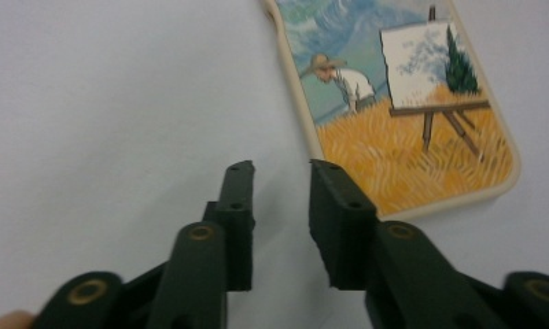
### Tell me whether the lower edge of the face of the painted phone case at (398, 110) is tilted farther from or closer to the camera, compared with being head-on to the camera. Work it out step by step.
Normal (right, down, forward): (0.03, -0.20, -0.98)
Result: closer

